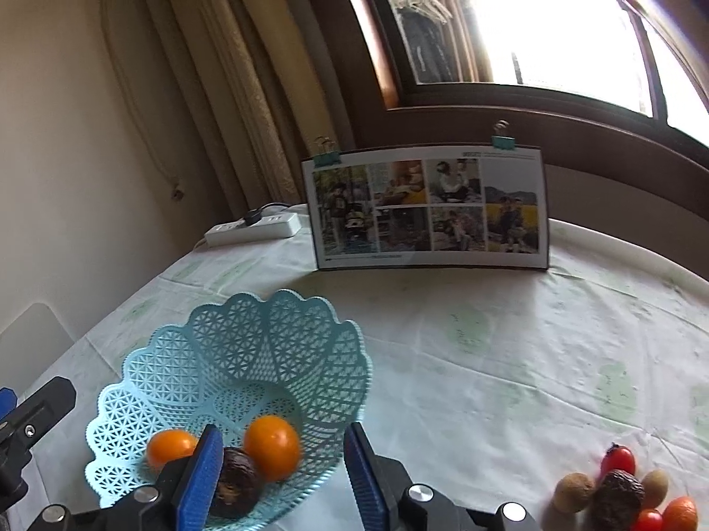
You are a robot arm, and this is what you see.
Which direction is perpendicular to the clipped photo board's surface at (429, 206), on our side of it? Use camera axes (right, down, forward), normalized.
[-0.22, 0.20, -0.95]
